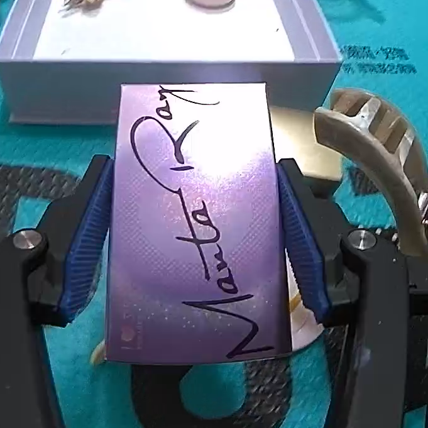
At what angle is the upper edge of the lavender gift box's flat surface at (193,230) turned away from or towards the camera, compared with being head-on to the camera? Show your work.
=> Normal (right, down, forward): (0.09, -0.23, -0.97)
Result: 11° away
